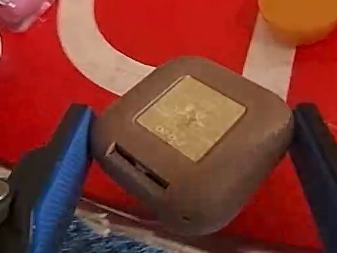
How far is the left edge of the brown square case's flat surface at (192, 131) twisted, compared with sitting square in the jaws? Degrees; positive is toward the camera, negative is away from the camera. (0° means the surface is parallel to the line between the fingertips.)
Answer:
-4
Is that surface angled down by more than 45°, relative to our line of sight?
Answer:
No.
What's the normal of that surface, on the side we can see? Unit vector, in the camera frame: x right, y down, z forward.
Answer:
x=-0.10, y=-0.58, z=-0.81
